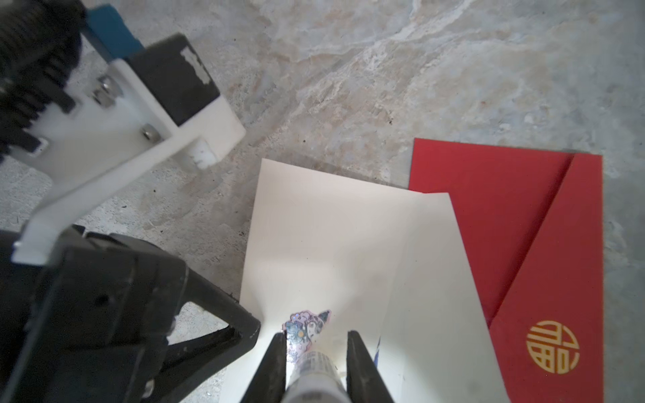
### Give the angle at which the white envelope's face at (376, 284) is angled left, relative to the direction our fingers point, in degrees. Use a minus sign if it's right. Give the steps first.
Normal (right, down, forward): (-0.07, -0.26, -0.96)
Fingers: (-0.06, -0.39, 0.92)
Result: 9

